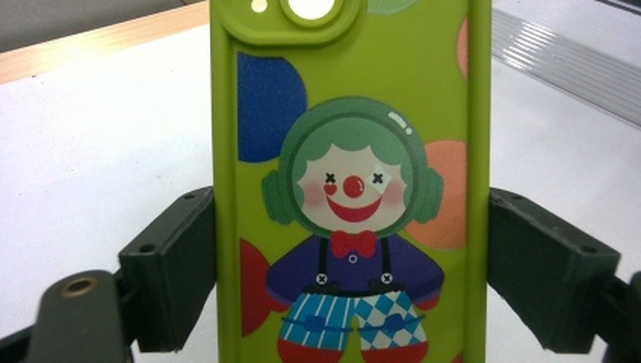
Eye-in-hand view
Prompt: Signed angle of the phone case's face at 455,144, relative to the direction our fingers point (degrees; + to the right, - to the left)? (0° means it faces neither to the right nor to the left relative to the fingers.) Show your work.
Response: Normal (right, down, forward): (0.01, 0.15, -0.99)
Fingers: (0.00, -0.30, 0.95)
Result: 0

